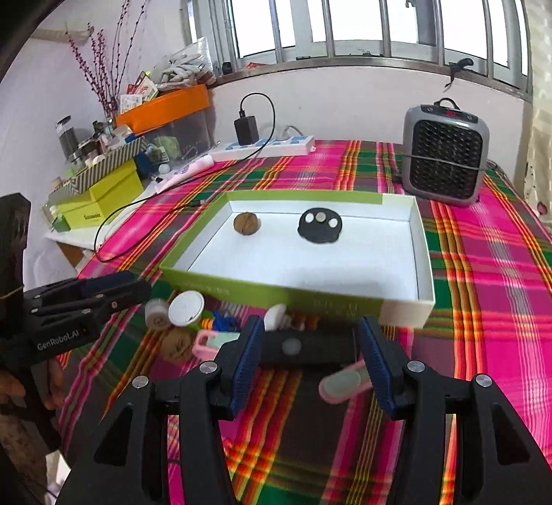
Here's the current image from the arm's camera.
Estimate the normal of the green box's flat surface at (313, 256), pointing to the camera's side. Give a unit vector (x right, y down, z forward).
[-0.20, -0.73, -0.66]
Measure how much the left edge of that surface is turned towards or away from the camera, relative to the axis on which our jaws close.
away by 6°
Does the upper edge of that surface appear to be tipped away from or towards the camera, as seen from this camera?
away
